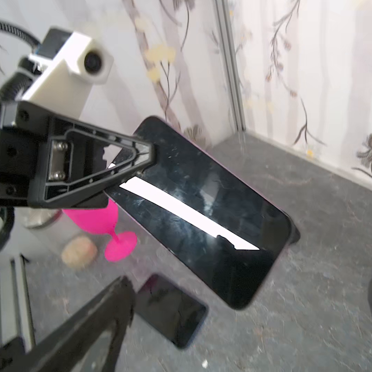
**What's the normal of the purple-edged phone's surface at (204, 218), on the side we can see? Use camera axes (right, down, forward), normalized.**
[-0.36, -0.13, -0.92]

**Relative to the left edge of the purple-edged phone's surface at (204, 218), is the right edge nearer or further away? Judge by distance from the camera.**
Nearer.

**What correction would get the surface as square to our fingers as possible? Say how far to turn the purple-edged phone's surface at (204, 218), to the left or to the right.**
Turn it to the right by 9 degrees.

